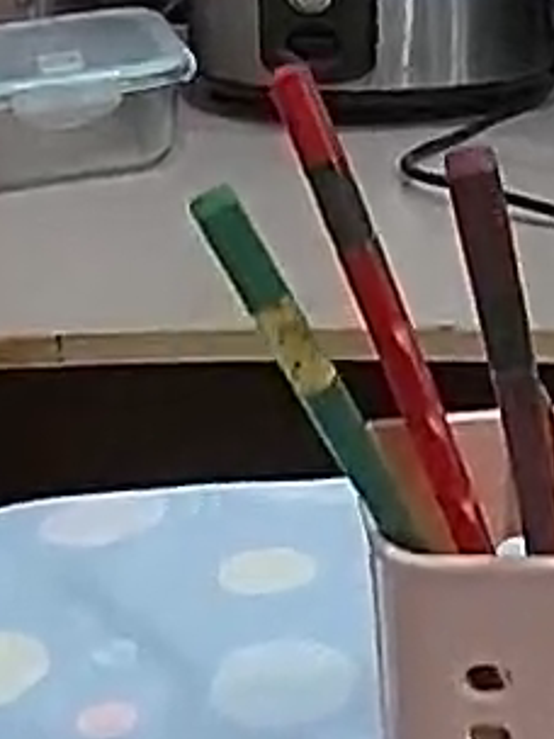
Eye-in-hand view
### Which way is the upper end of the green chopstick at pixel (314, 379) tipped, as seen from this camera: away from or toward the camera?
toward

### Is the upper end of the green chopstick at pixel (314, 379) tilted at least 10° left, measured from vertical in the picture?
yes

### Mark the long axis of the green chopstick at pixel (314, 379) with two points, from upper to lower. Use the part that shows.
(204, 192) and (423, 568)

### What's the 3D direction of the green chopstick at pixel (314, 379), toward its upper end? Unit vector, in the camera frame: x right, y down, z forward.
[-0.41, -0.68, -0.61]

